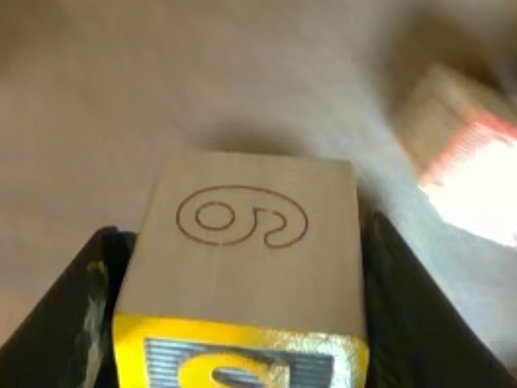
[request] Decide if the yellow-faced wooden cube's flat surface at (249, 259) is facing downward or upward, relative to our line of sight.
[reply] upward
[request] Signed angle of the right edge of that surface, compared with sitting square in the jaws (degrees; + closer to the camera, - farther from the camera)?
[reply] 0
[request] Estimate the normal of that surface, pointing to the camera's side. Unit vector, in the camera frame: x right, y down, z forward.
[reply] [0.03, -0.71, -0.71]
